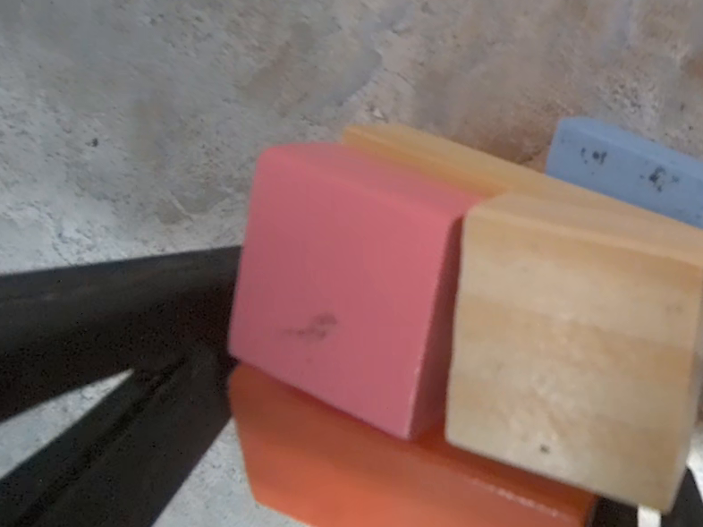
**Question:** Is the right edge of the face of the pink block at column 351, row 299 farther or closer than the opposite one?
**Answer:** closer

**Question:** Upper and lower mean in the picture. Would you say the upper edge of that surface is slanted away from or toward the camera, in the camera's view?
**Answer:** toward the camera

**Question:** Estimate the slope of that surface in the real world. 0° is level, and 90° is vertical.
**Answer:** 2 degrees

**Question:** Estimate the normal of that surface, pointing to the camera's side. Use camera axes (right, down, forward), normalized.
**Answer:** x=-0.65, y=0.19, z=-0.74

